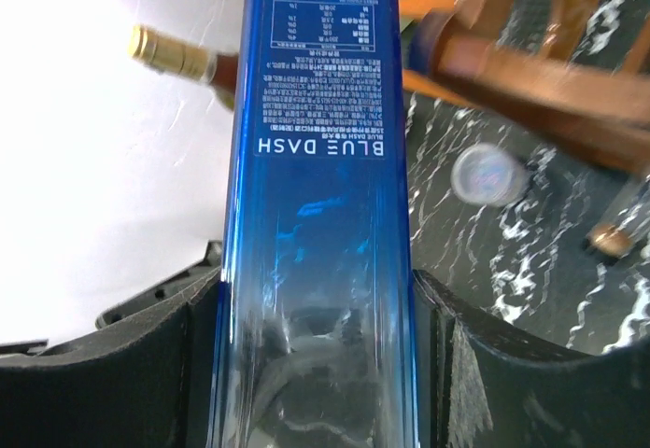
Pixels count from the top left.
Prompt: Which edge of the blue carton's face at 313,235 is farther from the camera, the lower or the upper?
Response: Upper

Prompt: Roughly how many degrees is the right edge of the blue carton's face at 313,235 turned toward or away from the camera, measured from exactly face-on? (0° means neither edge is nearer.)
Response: Toward by 1°

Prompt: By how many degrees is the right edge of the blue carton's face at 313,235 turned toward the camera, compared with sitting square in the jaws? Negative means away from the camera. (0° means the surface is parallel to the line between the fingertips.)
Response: -2

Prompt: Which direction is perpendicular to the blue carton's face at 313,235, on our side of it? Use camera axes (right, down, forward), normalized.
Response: [0.00, -0.28, -0.96]

